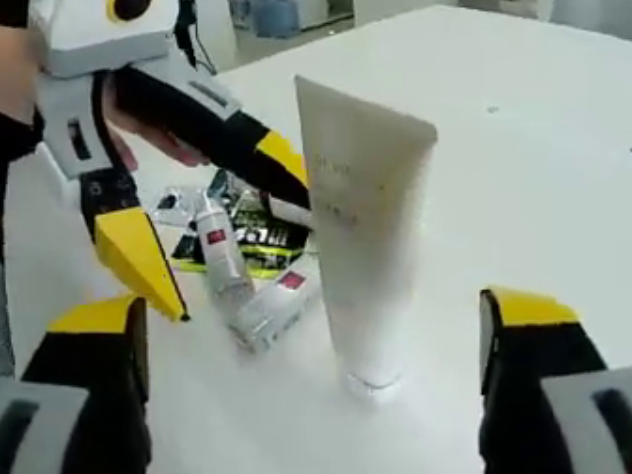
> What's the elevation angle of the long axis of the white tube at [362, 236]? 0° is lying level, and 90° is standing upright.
85 deg.
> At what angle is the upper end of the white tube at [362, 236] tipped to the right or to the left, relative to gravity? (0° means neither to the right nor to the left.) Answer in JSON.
{"direction": "right", "degrees": 2}
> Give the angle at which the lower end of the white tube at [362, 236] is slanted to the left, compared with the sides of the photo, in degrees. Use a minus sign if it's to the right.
-1
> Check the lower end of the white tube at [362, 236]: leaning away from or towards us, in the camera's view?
Away.
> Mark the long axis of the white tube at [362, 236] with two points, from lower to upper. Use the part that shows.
[362, 398] and [357, 73]
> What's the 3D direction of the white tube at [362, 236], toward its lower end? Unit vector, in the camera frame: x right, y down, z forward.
x=0.08, y=0.78, z=0.62
